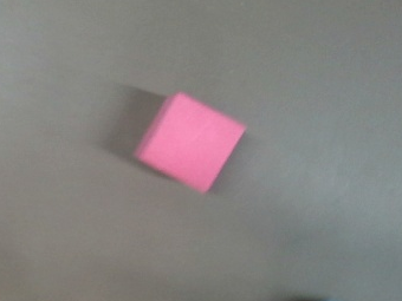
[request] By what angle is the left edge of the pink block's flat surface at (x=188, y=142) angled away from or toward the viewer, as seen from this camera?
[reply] 9° toward
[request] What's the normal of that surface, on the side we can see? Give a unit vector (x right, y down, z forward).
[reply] x=0.19, y=0.07, z=-0.98
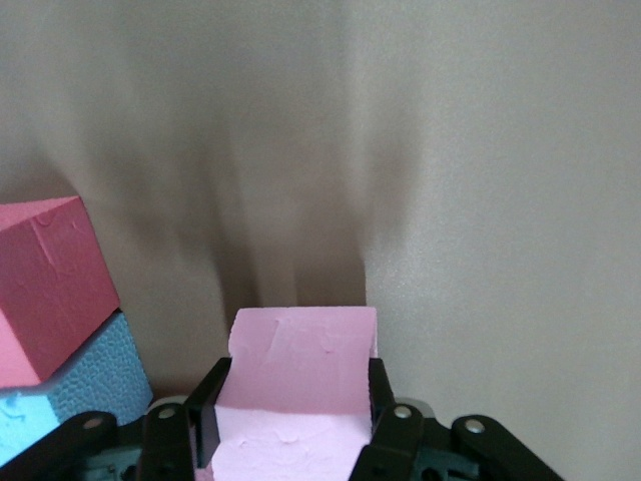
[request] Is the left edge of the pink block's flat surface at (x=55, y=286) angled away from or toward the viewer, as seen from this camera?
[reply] toward
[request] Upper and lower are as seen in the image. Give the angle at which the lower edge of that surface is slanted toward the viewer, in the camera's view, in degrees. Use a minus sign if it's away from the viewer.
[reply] 5
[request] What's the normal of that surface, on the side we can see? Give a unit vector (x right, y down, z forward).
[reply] x=0.99, y=-0.09, z=-0.10
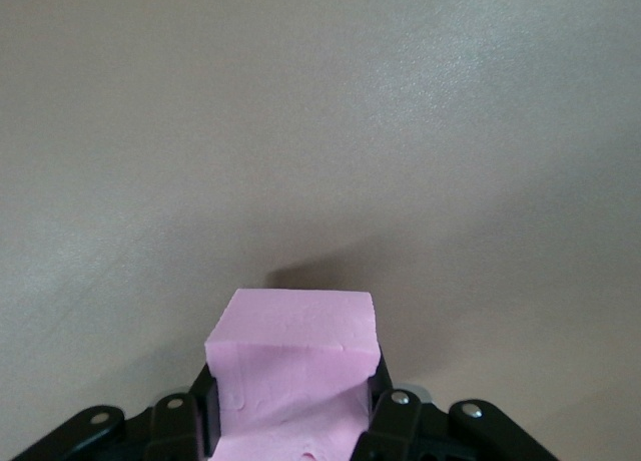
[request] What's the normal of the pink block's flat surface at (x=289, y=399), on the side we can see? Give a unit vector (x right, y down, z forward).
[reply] x=-0.04, y=0.16, z=-0.99
